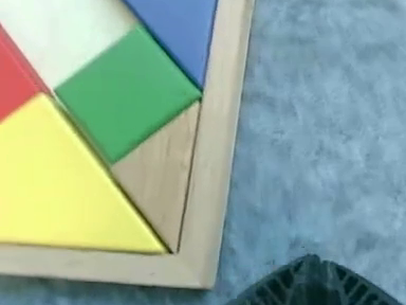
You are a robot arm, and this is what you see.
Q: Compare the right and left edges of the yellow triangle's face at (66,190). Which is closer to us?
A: The right edge
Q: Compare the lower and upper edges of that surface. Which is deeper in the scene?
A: The upper edge
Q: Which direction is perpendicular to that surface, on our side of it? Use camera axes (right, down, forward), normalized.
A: (-0.33, -0.28, -0.90)
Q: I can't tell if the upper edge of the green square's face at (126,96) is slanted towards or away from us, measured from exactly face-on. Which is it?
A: Away from us
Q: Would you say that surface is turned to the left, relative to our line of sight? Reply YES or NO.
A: YES
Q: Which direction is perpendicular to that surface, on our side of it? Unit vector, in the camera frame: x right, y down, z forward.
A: (-0.31, -0.29, -0.90)
